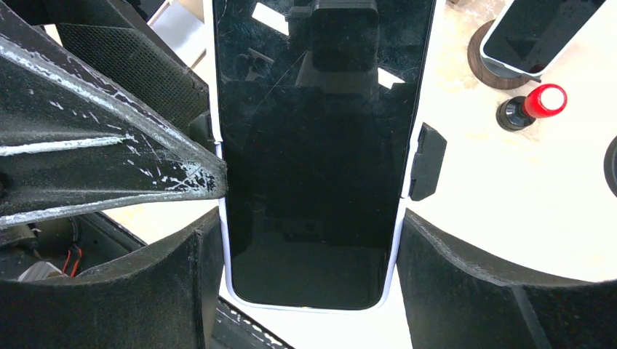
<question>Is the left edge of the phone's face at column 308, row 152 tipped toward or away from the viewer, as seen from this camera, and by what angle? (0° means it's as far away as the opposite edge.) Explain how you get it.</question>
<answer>Normal (right, down, forward): [-0.06, 0.37, -0.93]
Result: 4 degrees away</answer>
